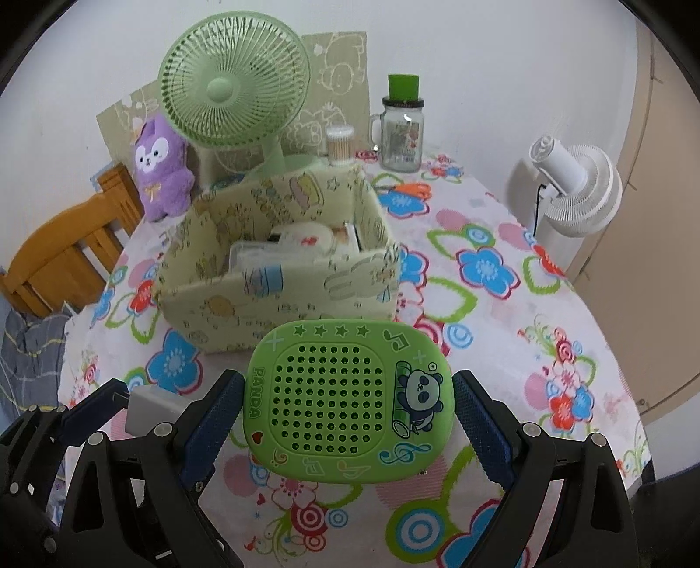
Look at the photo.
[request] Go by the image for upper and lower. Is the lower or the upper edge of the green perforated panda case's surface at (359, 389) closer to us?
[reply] The lower edge
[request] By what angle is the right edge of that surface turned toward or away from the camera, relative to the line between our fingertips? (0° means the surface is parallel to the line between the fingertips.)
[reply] 3 degrees toward the camera
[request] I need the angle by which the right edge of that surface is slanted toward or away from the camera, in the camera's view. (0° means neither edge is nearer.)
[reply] 0 degrees
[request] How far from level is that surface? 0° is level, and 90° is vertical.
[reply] 10 degrees
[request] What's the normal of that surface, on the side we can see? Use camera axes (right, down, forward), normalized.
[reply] x=-0.03, y=-0.52, z=-0.85
